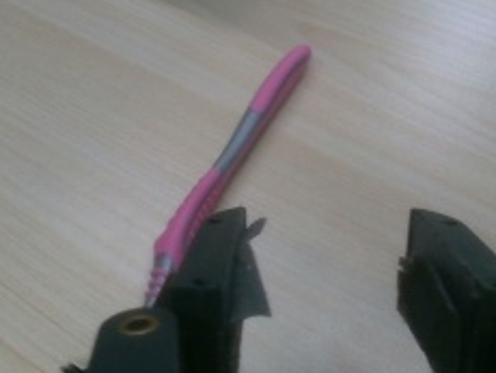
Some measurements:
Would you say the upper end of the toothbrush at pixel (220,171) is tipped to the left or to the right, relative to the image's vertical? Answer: to the right
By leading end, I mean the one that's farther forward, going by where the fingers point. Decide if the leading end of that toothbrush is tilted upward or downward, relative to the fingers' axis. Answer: upward
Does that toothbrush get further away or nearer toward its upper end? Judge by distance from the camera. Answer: further away
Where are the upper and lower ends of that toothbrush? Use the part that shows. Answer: (306,45) and (134,298)
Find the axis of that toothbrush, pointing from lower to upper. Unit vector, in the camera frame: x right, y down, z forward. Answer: (0.47, -0.75, 0.46)
